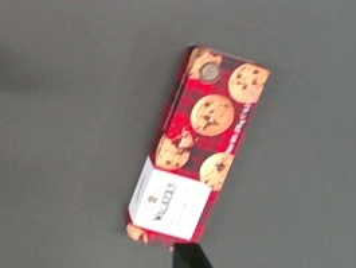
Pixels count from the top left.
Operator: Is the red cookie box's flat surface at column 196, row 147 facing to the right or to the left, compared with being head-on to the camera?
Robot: to the right
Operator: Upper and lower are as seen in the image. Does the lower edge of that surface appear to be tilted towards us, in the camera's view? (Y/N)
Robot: N
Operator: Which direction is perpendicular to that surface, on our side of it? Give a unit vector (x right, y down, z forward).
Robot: x=0.23, y=0.35, z=-0.91
